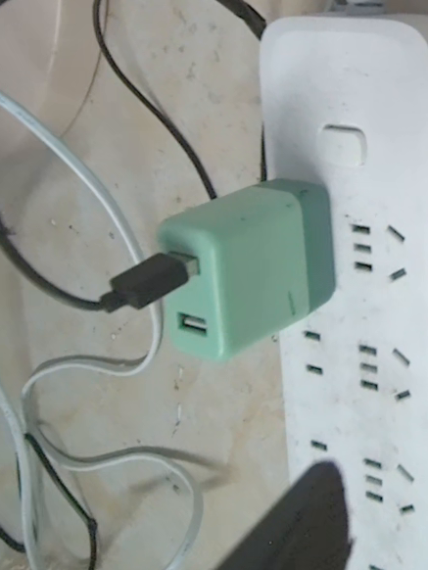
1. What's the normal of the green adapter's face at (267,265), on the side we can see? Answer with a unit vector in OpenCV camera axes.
[0.57, 0.25, -0.78]
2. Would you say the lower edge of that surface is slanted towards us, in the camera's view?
no
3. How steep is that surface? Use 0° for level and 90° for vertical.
84 deg
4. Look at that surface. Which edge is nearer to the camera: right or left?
the left edge
